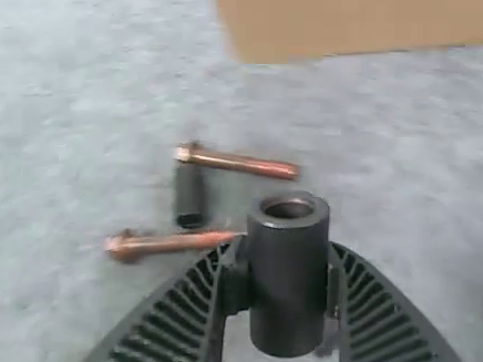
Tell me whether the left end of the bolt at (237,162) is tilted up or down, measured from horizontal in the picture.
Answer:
Up
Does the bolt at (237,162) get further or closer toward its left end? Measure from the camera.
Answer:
Further
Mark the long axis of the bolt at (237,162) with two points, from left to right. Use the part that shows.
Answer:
(175,151) and (297,174)
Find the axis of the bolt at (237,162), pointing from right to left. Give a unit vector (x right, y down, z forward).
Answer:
x=-0.91, y=-0.18, z=0.36
